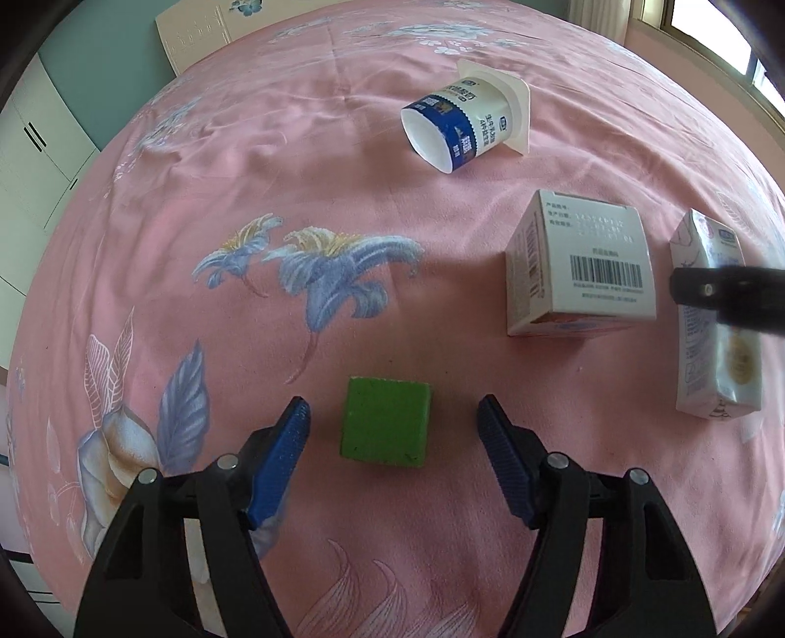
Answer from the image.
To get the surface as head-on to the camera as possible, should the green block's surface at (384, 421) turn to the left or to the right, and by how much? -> Turn it 9° to the right
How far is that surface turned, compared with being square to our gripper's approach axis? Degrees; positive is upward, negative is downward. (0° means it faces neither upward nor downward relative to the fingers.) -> 33
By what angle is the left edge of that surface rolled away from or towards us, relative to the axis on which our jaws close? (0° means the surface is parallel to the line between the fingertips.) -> 8° away from us
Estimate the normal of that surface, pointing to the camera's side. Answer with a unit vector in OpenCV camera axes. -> x=-0.14, y=-0.32, z=-0.94
